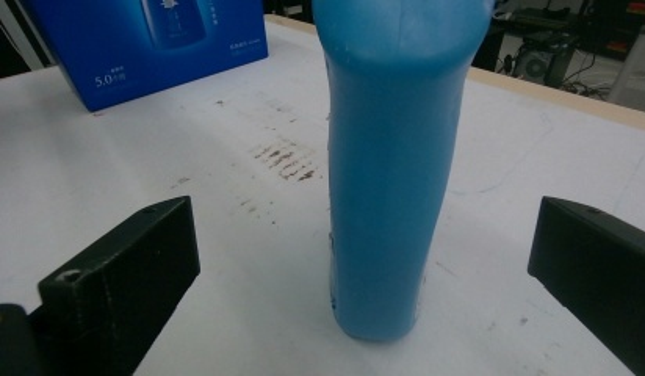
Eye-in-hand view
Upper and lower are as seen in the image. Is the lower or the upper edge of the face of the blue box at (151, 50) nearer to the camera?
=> the upper edge
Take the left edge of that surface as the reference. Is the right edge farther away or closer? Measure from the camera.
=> farther away
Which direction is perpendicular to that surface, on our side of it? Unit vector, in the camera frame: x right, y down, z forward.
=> [0.65, 0.47, -0.59]
